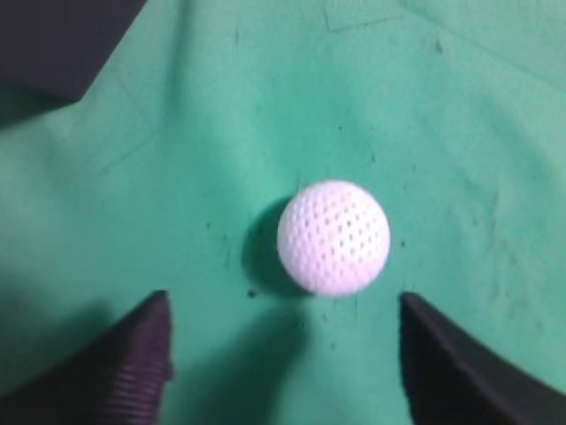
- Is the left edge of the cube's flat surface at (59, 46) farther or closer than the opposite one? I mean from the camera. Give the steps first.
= Normal (right, down, forward): (0.80, 0.60, 0.05)
Result: closer
